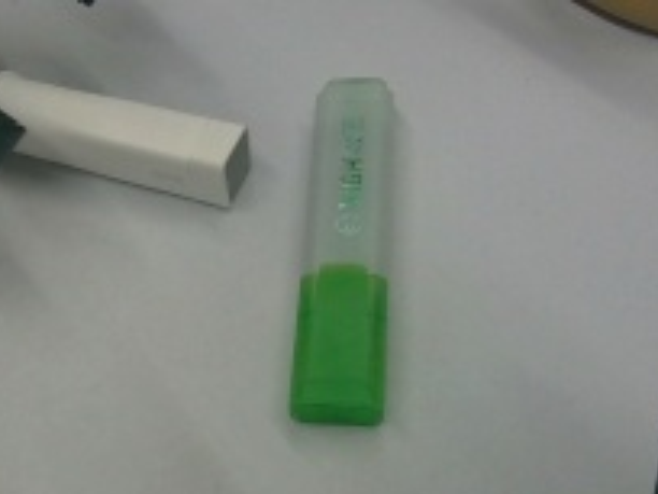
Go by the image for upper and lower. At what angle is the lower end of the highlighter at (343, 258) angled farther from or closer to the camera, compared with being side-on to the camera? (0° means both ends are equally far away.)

closer by 41 degrees

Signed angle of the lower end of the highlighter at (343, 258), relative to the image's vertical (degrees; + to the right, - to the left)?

-4

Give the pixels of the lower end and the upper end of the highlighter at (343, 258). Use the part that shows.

(330, 423) and (357, 78)

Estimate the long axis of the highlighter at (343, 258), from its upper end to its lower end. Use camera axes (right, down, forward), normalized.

[-0.06, 0.77, -0.63]

